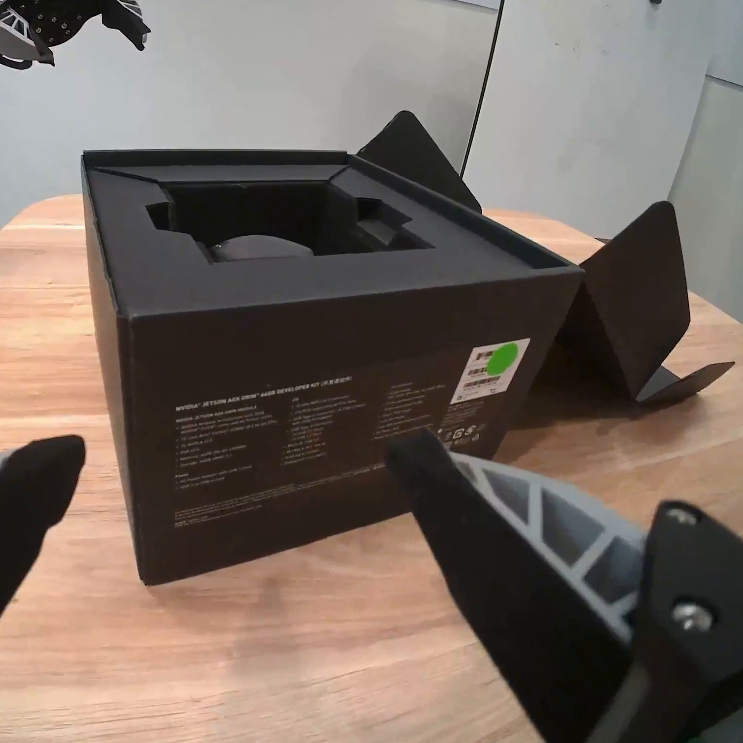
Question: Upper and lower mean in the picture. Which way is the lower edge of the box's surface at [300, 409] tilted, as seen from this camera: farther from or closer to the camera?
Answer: Farther from the camera

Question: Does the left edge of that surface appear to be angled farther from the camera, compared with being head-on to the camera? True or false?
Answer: False

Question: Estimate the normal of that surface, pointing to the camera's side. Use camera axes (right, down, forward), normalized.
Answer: x=0.52, y=0.58, z=-0.62

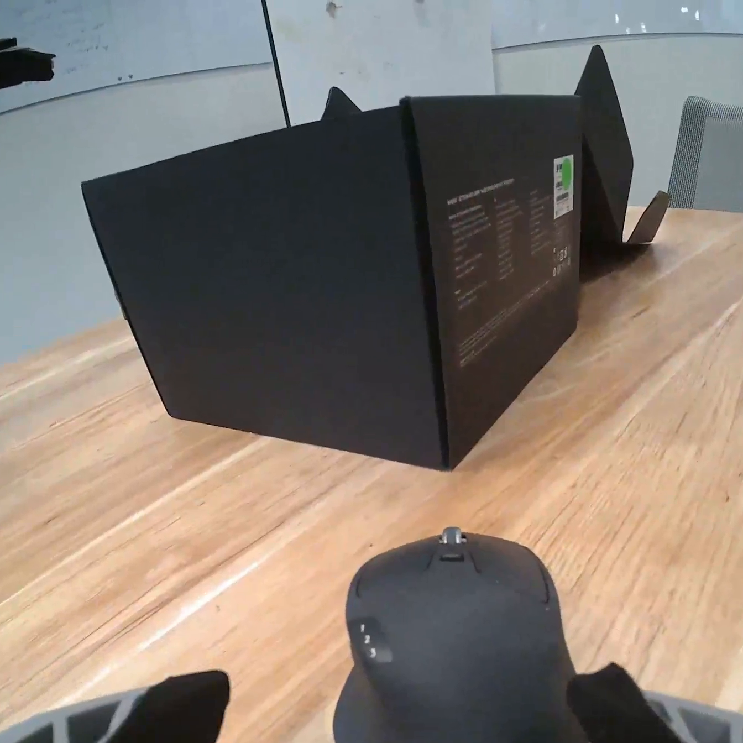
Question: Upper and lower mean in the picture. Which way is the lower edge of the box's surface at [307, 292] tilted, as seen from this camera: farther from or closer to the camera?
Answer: Farther from the camera

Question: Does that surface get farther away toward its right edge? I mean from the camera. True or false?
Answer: False

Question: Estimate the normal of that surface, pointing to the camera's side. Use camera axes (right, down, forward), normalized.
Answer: x=-0.54, y=0.40, z=-0.73

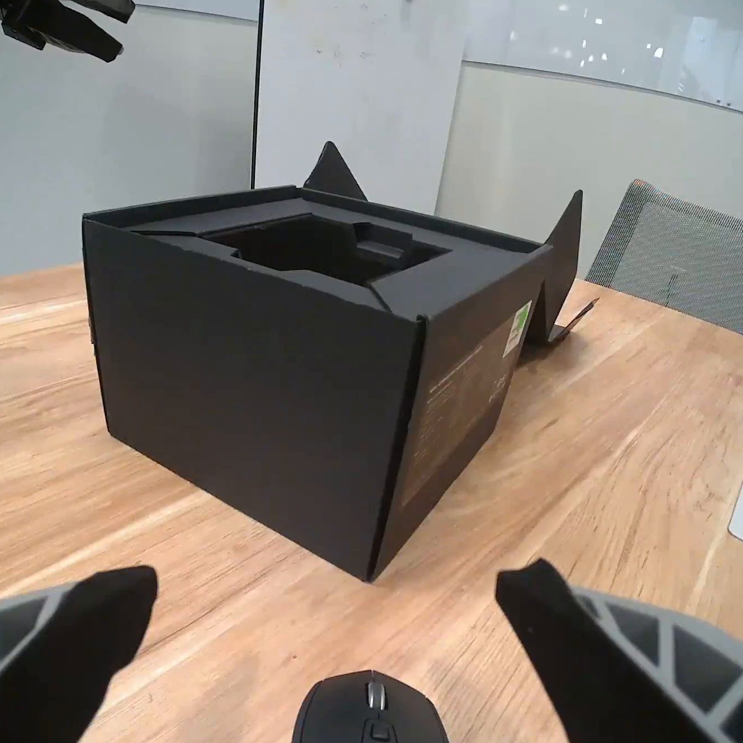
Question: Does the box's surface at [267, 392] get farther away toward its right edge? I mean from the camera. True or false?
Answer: False

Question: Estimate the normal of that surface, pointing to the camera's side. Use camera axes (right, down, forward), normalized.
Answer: x=-0.49, y=0.33, z=-0.81

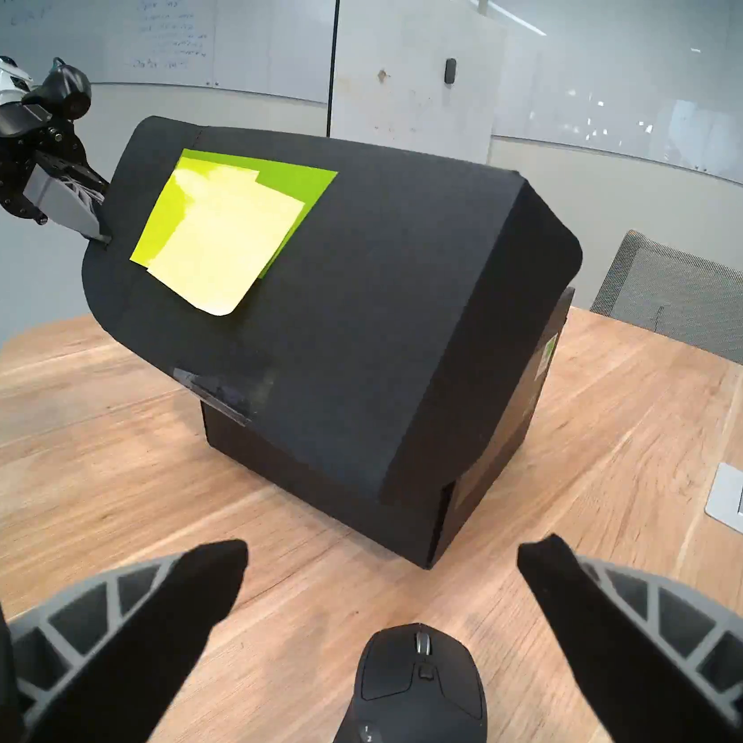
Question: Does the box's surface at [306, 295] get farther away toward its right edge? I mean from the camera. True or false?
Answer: False

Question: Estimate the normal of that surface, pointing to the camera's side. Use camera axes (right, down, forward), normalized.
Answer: x=-0.46, y=-0.16, z=-0.87

